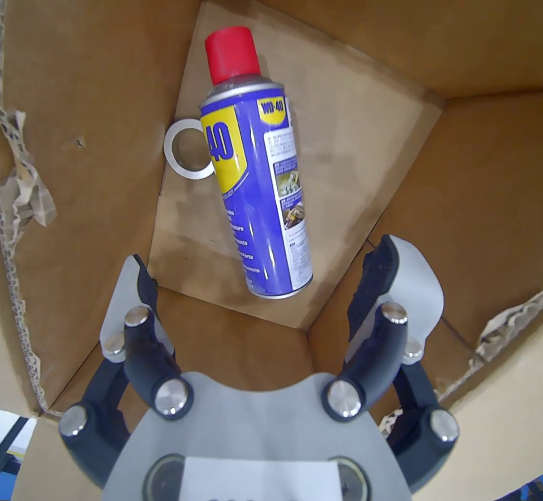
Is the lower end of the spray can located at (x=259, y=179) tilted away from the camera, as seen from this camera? yes
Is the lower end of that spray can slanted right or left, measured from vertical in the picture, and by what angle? 11 deg right
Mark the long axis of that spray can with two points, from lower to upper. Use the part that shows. (x=280, y=298) and (x=229, y=27)
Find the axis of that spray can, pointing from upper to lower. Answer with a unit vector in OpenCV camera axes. [0.16, 0.89, 0.42]
